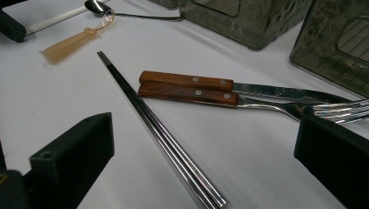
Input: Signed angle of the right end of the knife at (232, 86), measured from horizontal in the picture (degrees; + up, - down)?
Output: -7
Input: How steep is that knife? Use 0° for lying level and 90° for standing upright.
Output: 4°
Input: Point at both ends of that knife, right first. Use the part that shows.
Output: (350, 101) and (139, 75)
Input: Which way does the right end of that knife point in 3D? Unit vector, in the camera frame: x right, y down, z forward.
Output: (0.98, 0.14, -0.16)
